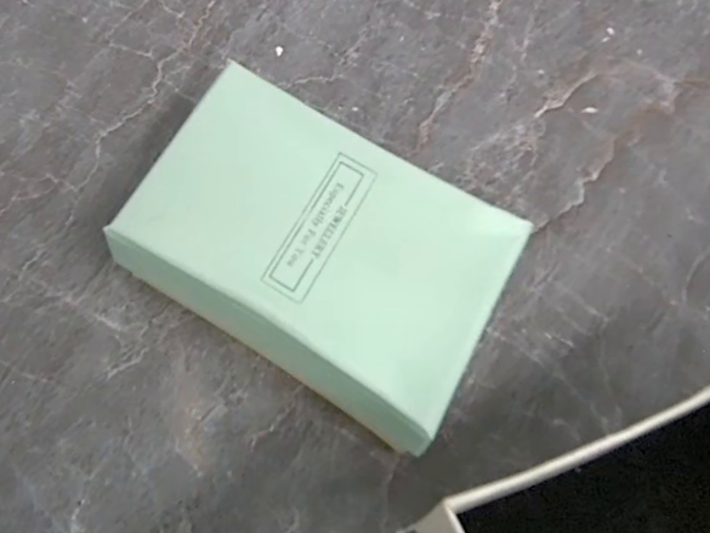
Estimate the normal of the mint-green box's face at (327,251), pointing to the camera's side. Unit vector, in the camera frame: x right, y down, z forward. [0.09, -0.36, -0.93]
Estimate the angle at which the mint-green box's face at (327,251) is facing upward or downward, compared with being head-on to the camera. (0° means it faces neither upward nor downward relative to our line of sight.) Up by 22 degrees
